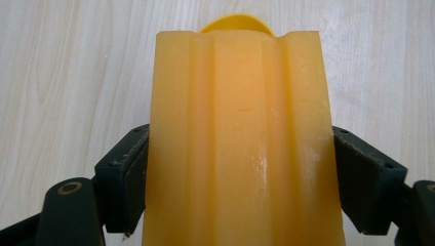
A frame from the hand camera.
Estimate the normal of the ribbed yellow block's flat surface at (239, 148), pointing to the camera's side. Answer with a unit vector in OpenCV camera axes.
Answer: [0.00, -0.18, -0.98]
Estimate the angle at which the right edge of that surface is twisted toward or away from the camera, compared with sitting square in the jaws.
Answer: 0 deg.
